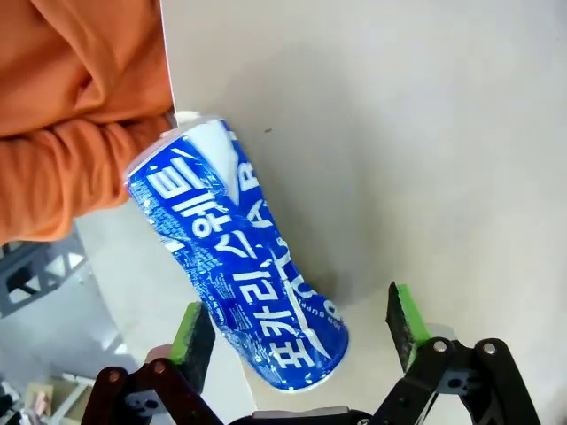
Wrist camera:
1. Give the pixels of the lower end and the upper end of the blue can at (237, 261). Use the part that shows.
(319, 381) and (163, 135)
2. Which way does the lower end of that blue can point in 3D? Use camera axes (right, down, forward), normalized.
[0.50, 0.85, 0.13]
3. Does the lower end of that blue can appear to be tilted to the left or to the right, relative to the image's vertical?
right
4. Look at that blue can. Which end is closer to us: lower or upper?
the upper end
